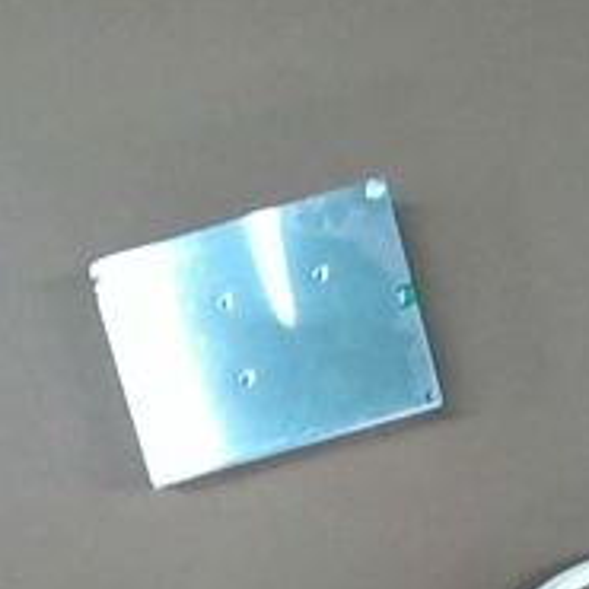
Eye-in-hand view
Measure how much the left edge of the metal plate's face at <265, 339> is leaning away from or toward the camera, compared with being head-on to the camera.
1 degree away.

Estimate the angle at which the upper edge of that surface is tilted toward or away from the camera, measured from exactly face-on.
5 degrees away.

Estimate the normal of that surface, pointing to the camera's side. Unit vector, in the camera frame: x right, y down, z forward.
[0.01, -0.12, -0.99]

